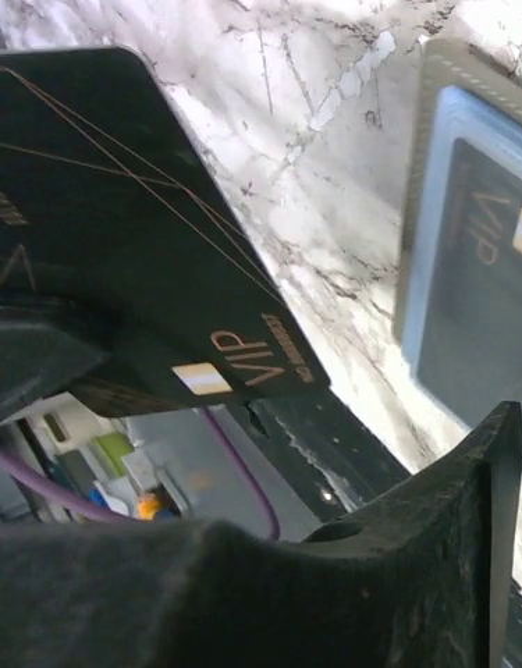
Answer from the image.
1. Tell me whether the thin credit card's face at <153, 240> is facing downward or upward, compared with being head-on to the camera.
down
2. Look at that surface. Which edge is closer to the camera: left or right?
right
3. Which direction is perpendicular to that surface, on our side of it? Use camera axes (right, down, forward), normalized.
x=-0.14, y=0.75, z=-0.64
